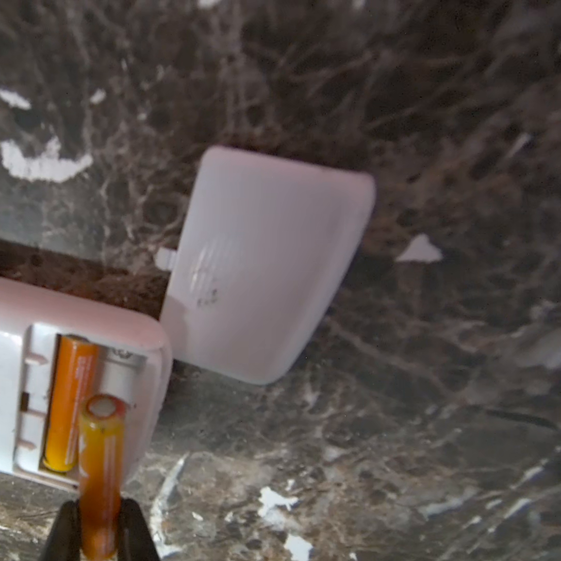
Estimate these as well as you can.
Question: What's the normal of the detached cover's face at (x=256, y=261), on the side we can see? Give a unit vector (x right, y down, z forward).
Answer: [0.21, 0.35, -0.91]

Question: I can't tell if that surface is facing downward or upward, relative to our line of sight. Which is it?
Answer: Down.

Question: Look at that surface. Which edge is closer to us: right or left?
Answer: Left.

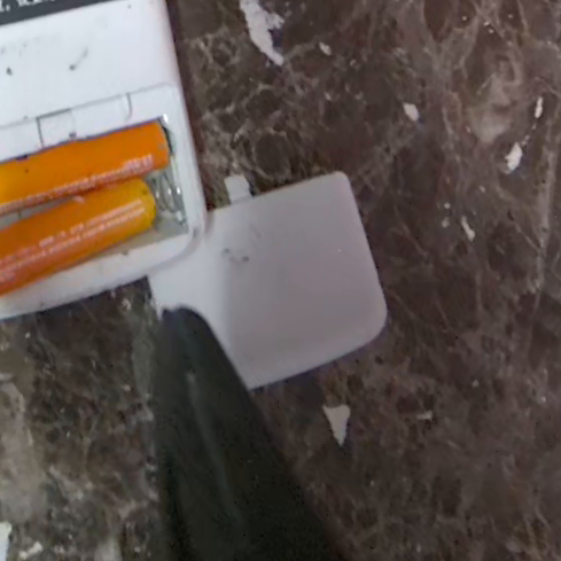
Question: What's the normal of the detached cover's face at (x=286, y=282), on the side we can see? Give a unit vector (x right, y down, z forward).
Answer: [0.41, 0.22, -0.89]

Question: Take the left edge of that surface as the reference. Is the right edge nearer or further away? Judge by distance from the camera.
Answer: Further away.

